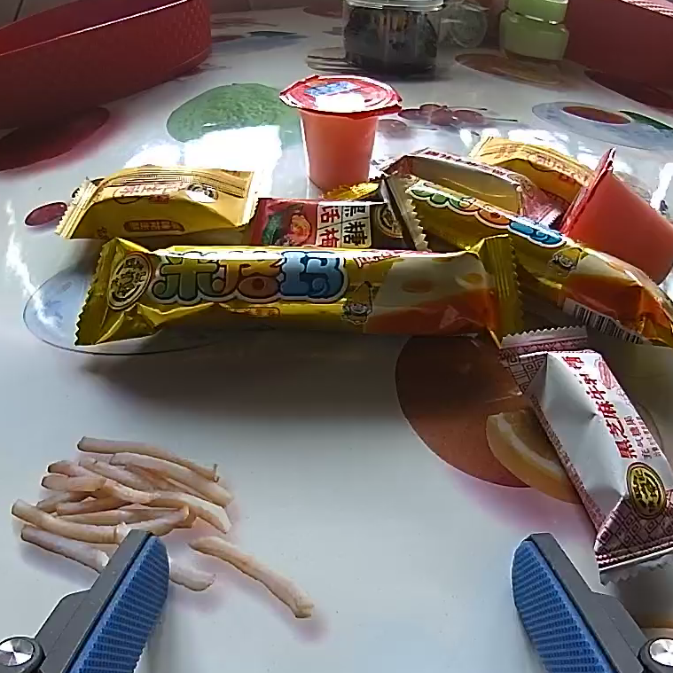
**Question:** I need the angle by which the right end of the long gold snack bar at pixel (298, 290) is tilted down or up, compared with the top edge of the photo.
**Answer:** 1° down

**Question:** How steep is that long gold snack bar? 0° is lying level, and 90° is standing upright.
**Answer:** 0°

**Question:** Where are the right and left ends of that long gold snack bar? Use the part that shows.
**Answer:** (520, 299) and (75, 295)

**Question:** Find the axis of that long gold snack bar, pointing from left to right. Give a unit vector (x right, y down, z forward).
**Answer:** (1.00, 0.02, -0.02)

